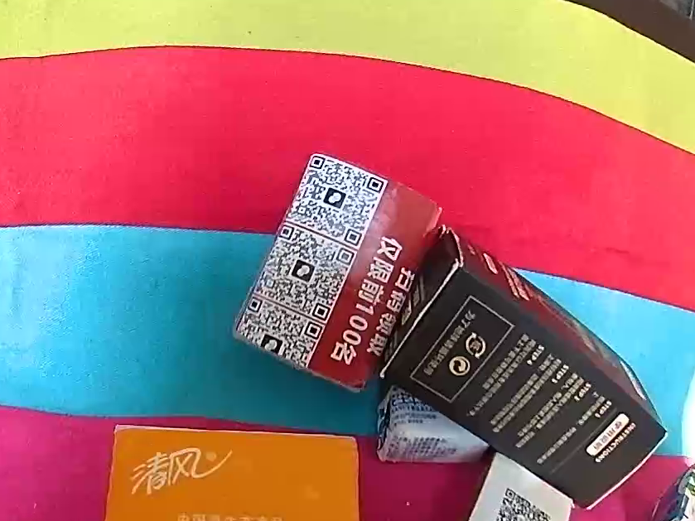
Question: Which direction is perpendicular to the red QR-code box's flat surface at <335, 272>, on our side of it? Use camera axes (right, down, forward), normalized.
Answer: (0.07, -0.04, -1.00)

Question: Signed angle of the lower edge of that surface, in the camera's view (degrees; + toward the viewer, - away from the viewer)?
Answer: 1

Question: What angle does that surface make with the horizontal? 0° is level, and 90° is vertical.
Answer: 56°.

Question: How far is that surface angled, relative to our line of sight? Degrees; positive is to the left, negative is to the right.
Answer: -3

